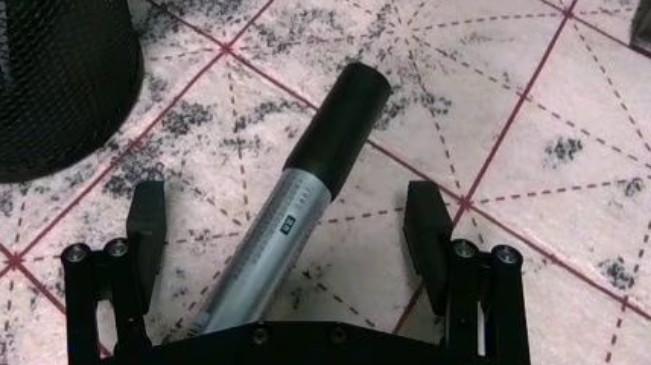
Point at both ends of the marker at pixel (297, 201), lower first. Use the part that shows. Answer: (212, 348) and (373, 69)
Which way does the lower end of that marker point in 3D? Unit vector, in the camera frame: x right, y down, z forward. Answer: (-0.46, 0.79, -0.40)
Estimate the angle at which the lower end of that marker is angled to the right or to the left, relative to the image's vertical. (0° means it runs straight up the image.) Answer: 30 deg to the left
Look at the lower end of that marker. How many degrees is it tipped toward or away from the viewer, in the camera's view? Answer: 22 deg toward the viewer
